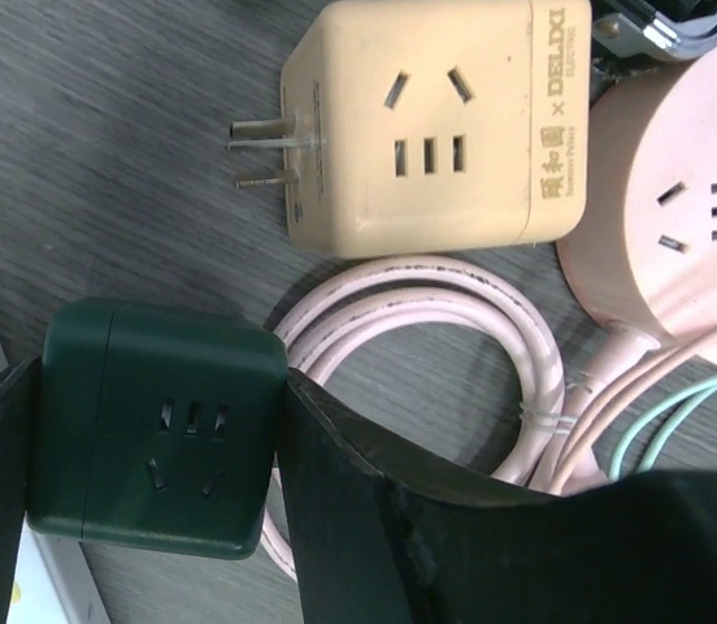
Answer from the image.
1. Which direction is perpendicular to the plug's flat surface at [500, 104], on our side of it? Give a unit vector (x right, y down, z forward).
x=0.29, y=0.14, z=-0.95
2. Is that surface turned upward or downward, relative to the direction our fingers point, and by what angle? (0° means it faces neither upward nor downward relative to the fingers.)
42 deg up.
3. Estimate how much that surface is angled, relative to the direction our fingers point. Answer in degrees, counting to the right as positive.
-2
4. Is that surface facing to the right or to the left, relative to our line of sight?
Right.
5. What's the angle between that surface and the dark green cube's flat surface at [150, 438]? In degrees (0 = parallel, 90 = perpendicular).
7 deg.
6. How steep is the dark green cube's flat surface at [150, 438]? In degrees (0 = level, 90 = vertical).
7 deg.
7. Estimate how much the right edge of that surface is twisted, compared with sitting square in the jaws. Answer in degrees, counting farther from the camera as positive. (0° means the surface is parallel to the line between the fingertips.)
1
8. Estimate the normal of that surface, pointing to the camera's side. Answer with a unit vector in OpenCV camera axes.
x=0.33, y=0.03, z=-0.94
